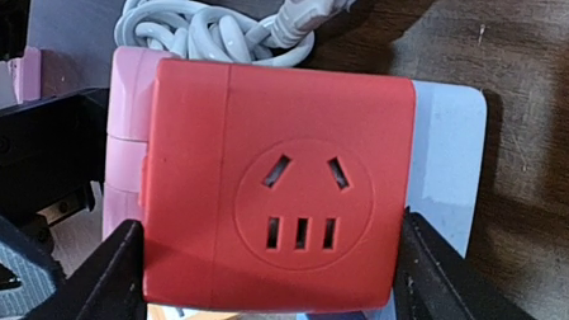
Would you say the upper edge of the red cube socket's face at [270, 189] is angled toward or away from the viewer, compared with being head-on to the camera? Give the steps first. Normal (right, down, forward): (0.19, 0.17, -0.97)
Result: toward
